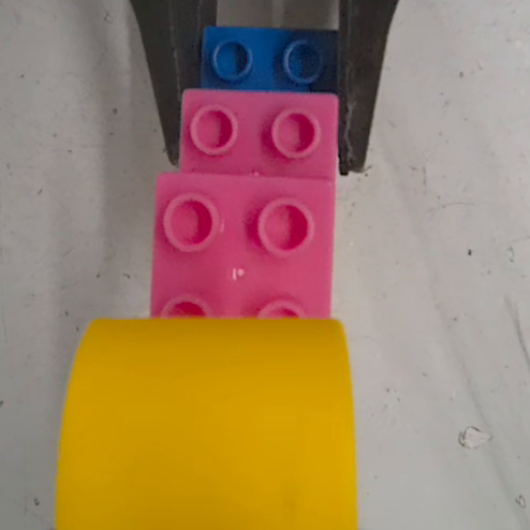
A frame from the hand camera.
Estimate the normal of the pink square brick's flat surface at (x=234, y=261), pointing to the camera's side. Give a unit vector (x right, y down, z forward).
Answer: (-0.05, 0.07, -1.00)
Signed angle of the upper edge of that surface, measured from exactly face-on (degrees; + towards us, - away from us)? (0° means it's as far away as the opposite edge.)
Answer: 4
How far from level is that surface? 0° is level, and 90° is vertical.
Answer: 3 deg
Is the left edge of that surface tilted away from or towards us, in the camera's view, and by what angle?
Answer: away by 6 deg
